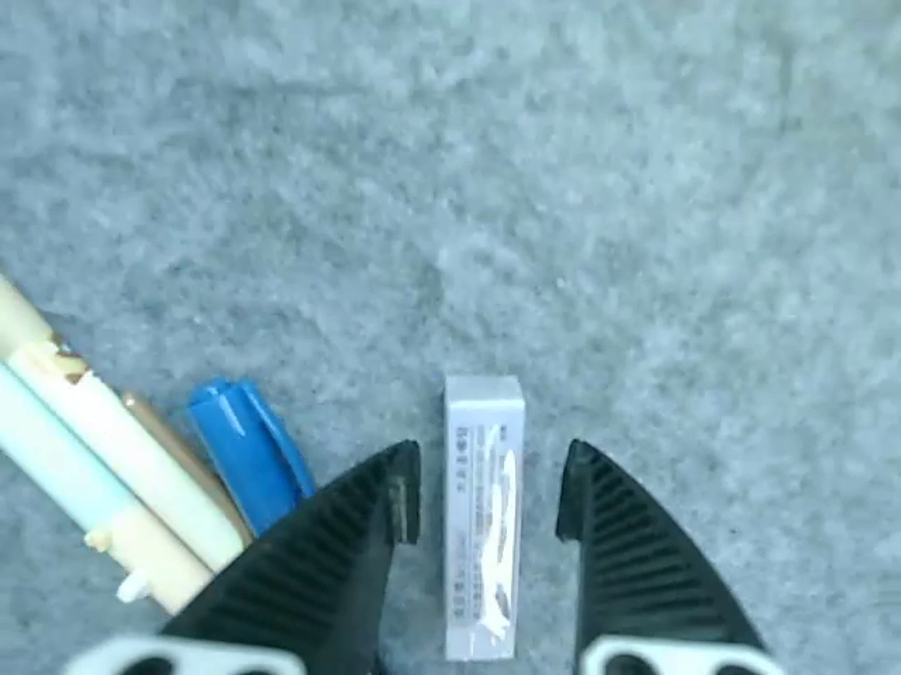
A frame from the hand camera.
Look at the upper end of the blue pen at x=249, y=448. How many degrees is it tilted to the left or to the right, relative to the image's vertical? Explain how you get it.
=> Ends: upper x=210, y=381; lower x=288, y=515
Result: 30 degrees left.
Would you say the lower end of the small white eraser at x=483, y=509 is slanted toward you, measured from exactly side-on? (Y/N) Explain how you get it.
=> Ends: lower x=480, y=661; upper x=485, y=375
Axis, upper to lower (right, down, forward): [0.00, 0.95, 0.31]
Result: N
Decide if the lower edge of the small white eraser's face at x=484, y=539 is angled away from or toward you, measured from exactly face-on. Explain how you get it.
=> Normal (right, down, forward): [0.04, 0.31, -0.95]
Result: Away.
